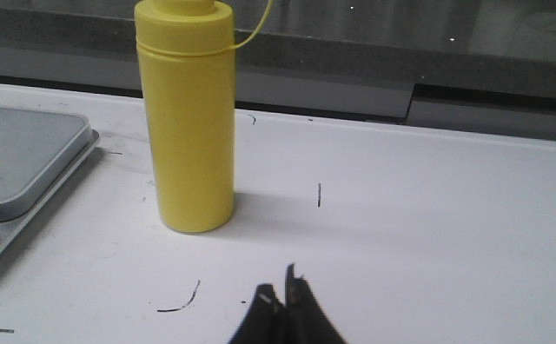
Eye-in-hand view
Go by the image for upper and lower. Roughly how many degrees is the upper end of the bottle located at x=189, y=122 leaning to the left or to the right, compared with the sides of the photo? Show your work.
Ends: upper x=178, y=0; lower x=198, y=231
Result: left by 5 degrees
